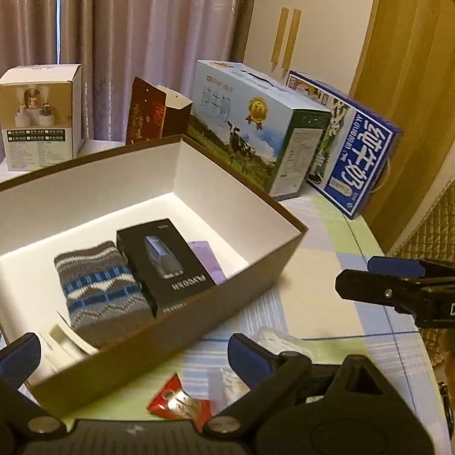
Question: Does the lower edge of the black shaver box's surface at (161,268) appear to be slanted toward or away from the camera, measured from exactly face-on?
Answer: Toward the camera.

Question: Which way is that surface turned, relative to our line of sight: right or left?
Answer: Right.

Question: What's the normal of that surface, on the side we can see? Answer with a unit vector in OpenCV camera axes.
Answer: x=0.27, y=-0.72, z=-0.63

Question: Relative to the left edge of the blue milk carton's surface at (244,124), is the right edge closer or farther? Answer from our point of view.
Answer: Closer.

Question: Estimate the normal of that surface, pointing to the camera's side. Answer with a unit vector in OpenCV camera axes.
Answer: x=-0.77, y=0.22, z=-0.60

